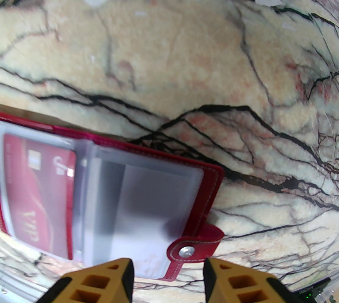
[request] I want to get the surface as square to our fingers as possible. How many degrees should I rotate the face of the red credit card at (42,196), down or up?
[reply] turn it 10° down
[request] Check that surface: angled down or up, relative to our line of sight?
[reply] down
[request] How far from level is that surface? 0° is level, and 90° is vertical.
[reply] 1°
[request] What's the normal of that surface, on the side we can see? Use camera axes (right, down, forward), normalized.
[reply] [0.09, 0.28, -0.96]
